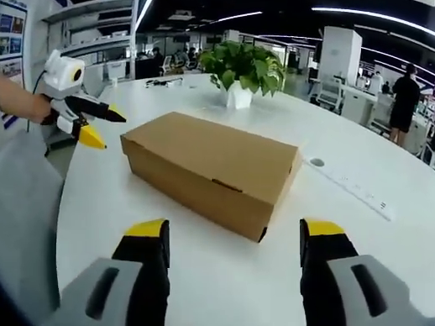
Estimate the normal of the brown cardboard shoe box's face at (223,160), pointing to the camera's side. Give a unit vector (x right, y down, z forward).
[0.02, -0.81, -0.58]
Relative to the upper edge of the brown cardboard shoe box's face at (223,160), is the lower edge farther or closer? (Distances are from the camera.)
Closer
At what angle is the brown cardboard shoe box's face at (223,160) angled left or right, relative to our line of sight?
Right by 4 deg
